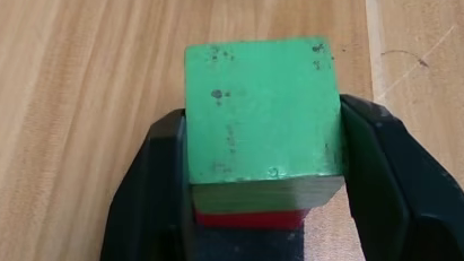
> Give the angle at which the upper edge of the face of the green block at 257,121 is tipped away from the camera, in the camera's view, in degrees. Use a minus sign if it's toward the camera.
23
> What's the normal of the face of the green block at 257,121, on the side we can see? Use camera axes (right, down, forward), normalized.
(0.00, -0.37, -0.93)
